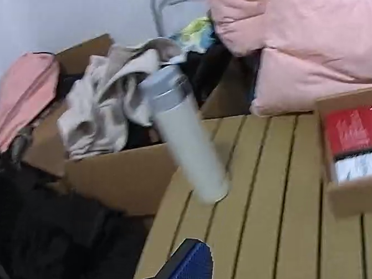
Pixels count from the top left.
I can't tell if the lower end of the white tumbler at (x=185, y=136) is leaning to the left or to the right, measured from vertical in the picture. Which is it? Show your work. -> Ends: lower (x=219, y=200); upper (x=156, y=71)
Result: Right
